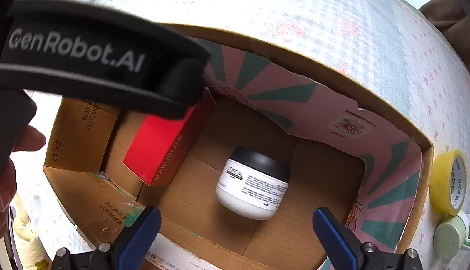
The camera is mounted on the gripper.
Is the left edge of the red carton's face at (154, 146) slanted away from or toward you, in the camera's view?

Away.

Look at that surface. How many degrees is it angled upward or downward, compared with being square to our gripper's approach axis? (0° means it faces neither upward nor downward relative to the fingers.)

20° up.

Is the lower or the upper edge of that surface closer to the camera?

Lower.

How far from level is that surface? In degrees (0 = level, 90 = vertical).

5°.

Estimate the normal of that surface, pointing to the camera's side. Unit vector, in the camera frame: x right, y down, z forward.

[-0.08, -0.21, -0.98]

